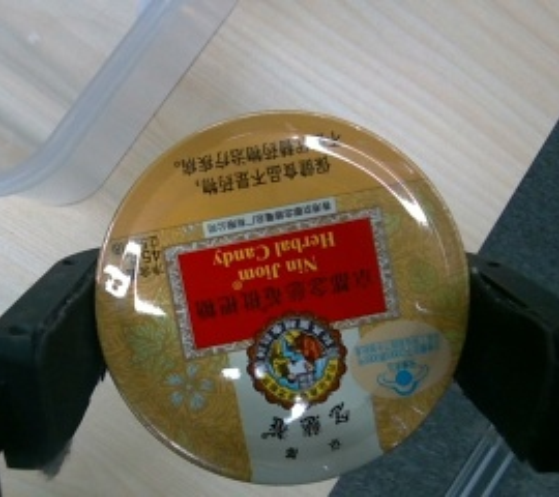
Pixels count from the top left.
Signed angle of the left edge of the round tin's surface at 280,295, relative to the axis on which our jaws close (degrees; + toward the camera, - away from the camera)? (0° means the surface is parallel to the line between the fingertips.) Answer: 2
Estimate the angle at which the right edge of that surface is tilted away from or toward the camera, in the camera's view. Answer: Away by 8 degrees.
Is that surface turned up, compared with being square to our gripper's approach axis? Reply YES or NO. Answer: YES
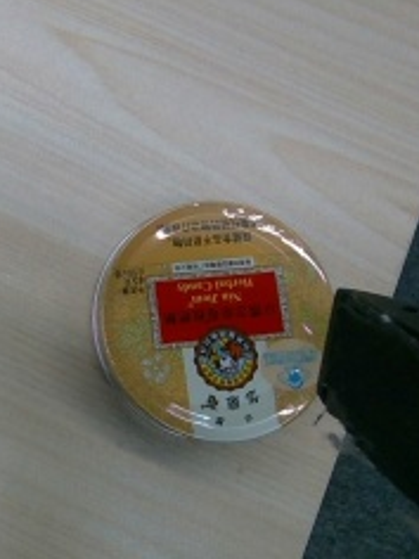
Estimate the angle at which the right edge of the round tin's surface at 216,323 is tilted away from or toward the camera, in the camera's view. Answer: Away by 21 degrees.
